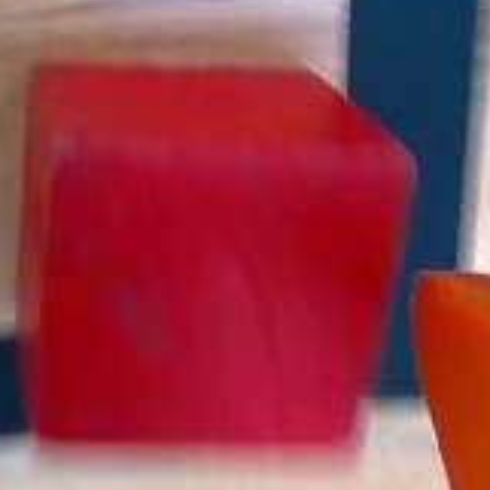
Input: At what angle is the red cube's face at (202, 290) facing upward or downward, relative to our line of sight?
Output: 25 degrees downward
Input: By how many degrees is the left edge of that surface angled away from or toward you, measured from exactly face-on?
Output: 10 degrees toward me
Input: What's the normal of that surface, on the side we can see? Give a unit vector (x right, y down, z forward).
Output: x=0.20, y=0.39, z=-0.90
